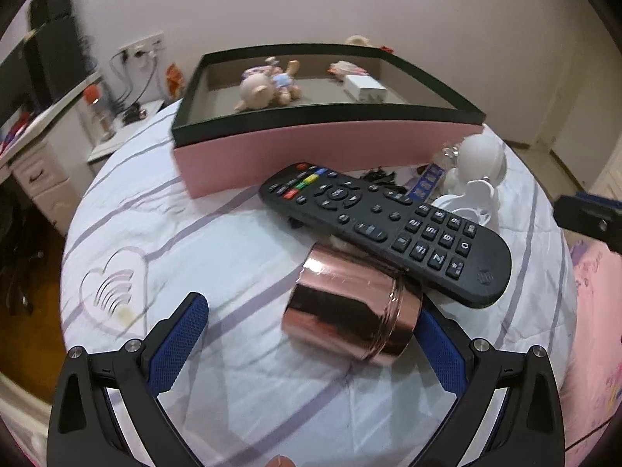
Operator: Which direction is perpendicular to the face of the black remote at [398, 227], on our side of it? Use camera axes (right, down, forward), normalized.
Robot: x=-0.16, y=-0.68, z=-0.72
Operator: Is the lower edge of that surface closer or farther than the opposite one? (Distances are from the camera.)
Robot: closer
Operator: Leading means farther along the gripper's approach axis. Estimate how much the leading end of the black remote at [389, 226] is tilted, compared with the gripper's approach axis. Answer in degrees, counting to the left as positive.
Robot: 47
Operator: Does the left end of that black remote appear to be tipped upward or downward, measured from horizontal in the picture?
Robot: up
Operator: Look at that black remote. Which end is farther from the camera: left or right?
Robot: left
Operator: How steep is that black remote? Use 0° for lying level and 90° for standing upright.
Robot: 16°
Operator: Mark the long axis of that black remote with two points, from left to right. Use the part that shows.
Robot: [265, 174] and [507, 283]
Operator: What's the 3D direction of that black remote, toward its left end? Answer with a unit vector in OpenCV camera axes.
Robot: x=-0.73, y=-0.40, z=0.55
